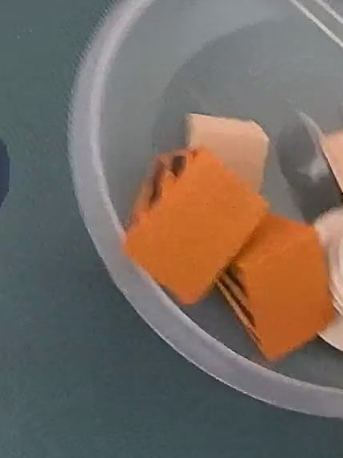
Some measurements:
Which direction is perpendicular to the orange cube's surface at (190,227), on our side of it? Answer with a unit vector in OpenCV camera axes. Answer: [0.25, 0.17, -0.95]
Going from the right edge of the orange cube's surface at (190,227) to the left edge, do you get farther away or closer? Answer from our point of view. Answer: Closer
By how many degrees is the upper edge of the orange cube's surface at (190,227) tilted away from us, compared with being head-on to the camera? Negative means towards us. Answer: -10
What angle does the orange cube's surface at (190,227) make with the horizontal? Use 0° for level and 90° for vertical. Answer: 30°
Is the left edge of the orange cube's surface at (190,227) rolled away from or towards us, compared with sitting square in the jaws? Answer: Towards
